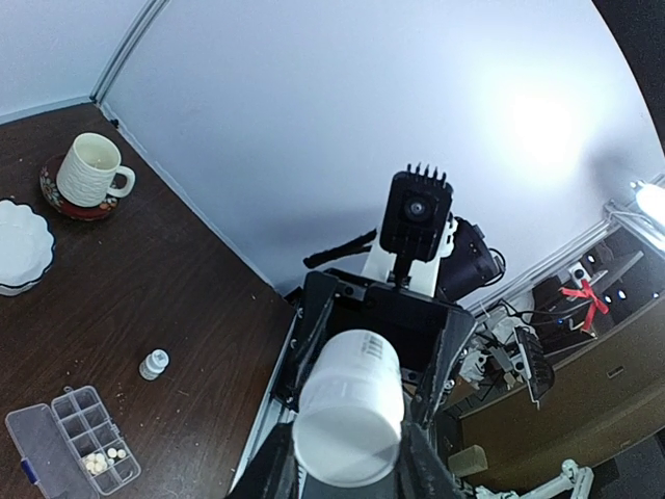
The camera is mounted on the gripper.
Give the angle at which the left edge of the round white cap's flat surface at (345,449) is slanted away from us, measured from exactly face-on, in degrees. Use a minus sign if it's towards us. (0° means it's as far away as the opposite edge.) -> 7
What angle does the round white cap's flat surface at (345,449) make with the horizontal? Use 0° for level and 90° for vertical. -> 74°
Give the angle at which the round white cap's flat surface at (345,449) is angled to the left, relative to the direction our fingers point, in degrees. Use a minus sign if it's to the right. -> 6
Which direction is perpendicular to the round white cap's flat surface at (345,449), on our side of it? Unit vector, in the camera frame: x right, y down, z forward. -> [-0.13, 0.06, -0.99]
